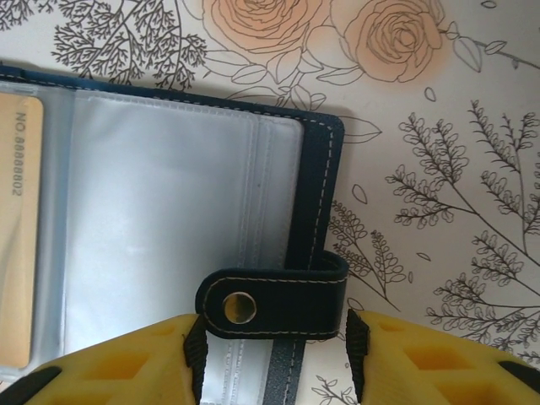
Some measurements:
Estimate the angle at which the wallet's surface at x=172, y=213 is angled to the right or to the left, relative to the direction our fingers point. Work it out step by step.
Normal (right, down, forward): (0.00, 0.14, -0.99)
Fingers: (0.00, -0.42, 0.91)
Result: 0 deg
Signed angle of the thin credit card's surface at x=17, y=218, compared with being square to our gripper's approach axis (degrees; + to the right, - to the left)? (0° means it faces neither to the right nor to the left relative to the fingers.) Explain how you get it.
Normal (right, down, forward): (0.00, 0.13, -0.99)
Fingers: (0.00, -0.42, 0.91)
Result: 0
